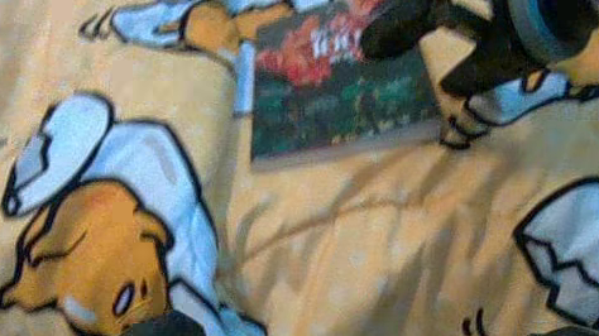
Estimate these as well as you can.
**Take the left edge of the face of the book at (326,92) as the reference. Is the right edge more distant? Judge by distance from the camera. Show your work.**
Normal (right, down, forward): [-0.25, -0.73, -0.64]
Result: no

